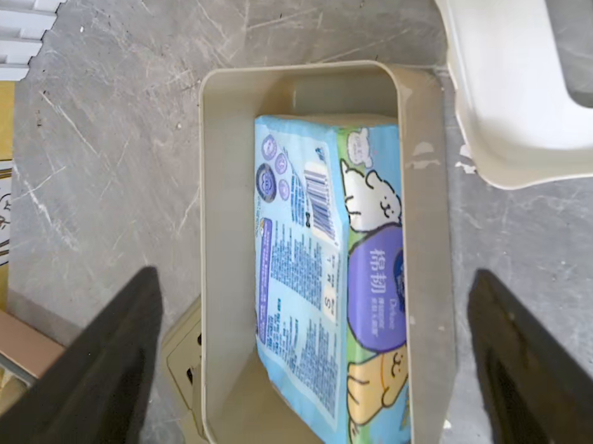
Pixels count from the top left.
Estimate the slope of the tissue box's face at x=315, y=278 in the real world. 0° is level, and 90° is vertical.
23 degrees

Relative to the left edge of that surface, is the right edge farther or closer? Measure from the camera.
closer

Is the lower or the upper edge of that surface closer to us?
the upper edge

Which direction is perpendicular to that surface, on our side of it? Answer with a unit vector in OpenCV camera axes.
x=-0.81, y=0.17, z=-0.56

